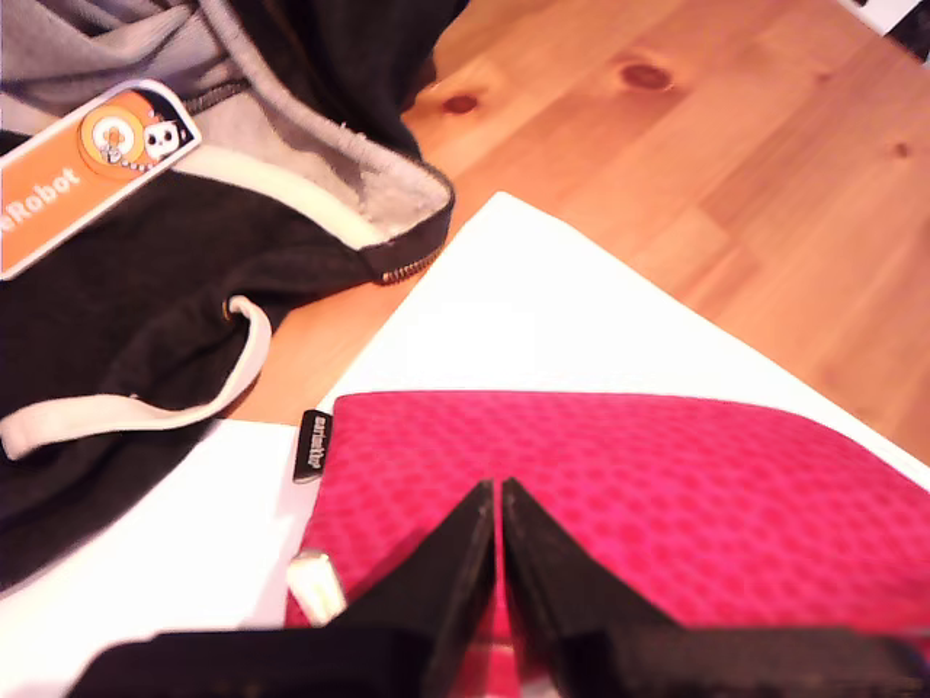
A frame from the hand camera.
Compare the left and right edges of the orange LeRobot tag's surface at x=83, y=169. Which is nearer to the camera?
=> The left edge
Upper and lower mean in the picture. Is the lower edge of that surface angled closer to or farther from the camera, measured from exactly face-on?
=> Farther from the camera
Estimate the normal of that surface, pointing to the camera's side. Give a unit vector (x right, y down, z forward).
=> (0.69, 0.37, -0.63)
